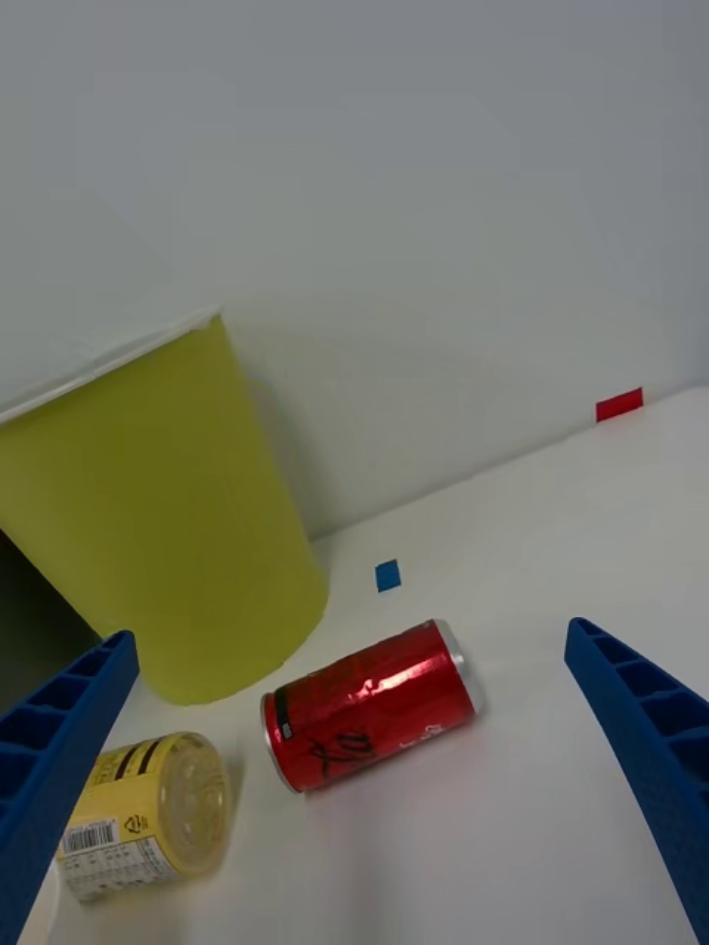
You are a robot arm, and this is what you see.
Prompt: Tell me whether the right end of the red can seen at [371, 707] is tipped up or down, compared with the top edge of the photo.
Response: Up.

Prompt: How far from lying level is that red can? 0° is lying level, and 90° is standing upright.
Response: 0 degrees.

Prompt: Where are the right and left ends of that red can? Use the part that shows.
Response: [467, 661] and [271, 754]

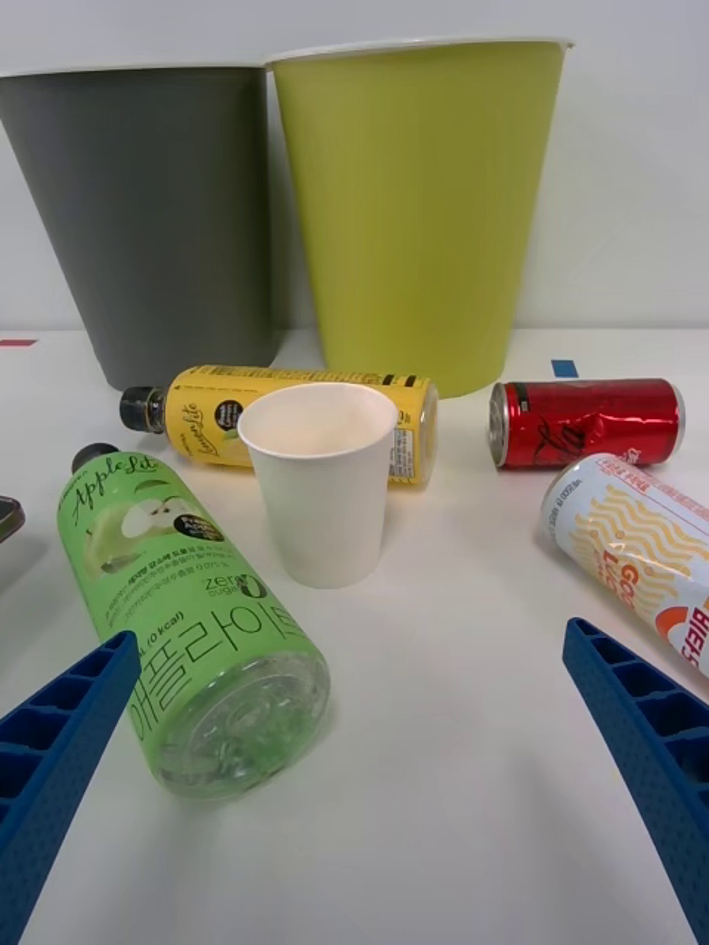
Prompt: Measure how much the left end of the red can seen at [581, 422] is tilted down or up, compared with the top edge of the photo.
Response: Down by 3 degrees.

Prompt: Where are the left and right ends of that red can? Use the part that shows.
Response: [488, 427] and [684, 417]

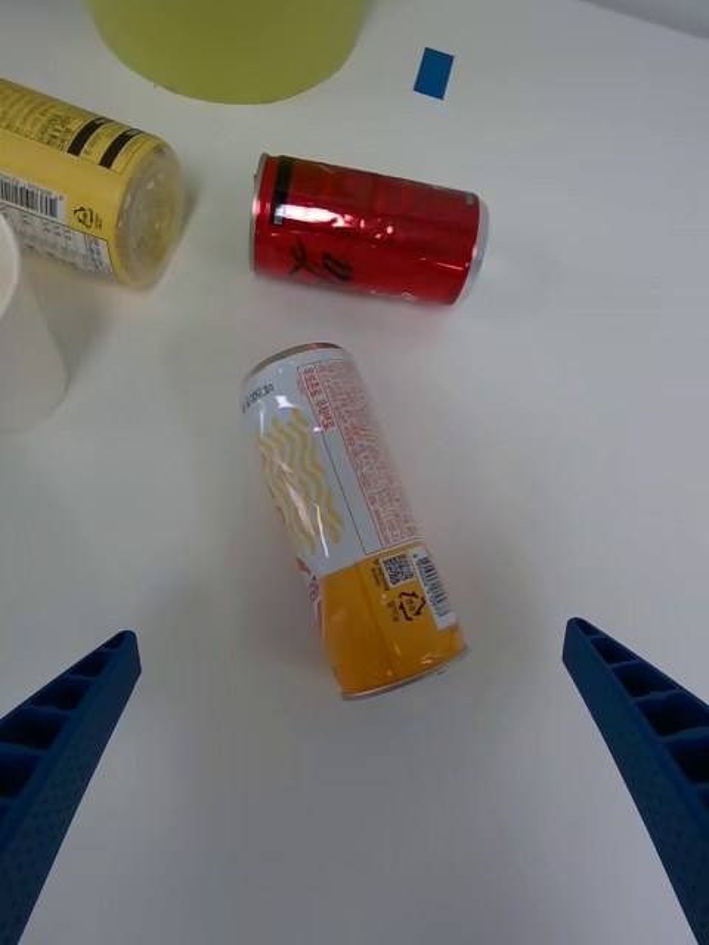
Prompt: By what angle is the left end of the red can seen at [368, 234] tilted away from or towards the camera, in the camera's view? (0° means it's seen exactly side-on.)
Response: Towards the camera by 4 degrees.

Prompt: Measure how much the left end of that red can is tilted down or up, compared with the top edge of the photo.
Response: Up by 11 degrees.

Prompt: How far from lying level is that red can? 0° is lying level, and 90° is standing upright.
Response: 0 degrees.

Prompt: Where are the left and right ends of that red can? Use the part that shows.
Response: [252, 212] and [483, 256]

